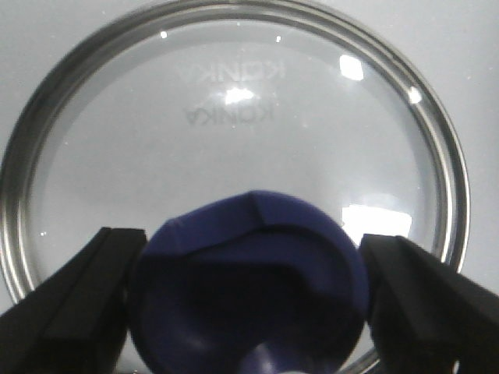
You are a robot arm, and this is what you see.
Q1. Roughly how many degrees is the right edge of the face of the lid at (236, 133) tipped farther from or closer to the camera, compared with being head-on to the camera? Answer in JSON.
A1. {"direction": "farther", "degrees": 2}

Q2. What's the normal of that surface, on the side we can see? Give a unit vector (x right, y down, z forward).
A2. (0.06, 0.23, -0.97)

